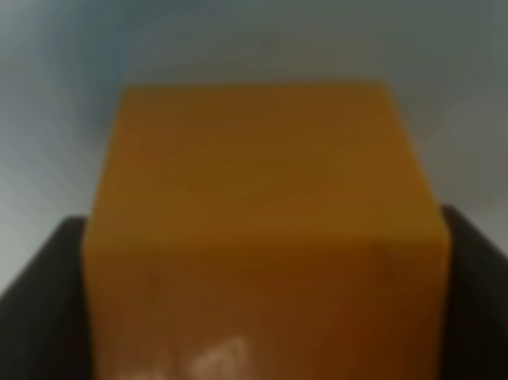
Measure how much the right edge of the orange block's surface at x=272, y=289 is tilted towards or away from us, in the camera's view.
7 degrees away

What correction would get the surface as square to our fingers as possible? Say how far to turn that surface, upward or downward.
Turn it 7 degrees down

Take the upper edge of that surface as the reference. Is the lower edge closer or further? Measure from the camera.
Further

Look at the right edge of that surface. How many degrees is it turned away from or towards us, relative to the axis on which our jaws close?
1 degree away

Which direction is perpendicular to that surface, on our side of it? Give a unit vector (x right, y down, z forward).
x=0.08, y=0.43, z=-0.90

